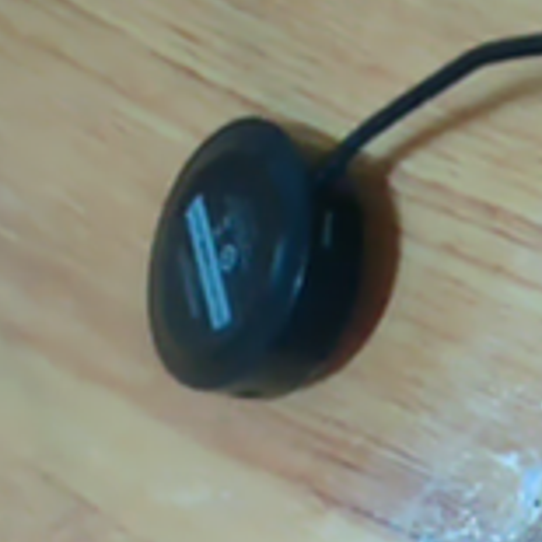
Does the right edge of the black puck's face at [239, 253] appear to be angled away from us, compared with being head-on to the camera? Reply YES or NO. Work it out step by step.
Normal (right, down, forward): [-0.65, -0.20, -0.74]
Result: NO

